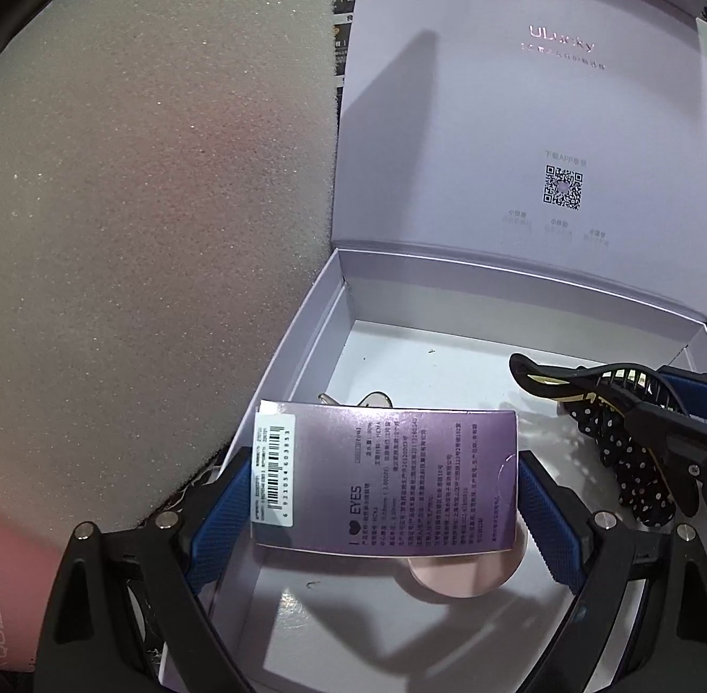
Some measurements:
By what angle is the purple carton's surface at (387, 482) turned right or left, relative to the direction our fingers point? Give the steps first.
Normal (right, down, forward): [-0.04, -0.45, -0.89]
Fingers: [0.08, -0.22, 0.97]
Result: 2° right
